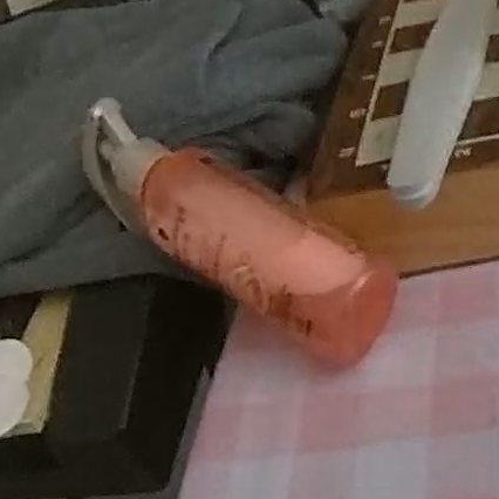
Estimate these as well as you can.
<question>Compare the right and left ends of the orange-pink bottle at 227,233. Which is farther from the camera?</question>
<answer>left</answer>
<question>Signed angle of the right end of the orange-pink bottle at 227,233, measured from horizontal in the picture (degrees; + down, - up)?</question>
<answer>32</answer>
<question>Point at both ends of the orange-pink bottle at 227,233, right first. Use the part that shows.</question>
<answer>384,326 and 78,133</answer>
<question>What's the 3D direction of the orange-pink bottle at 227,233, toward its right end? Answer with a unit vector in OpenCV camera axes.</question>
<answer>x=0.73, y=0.41, z=-0.55</answer>
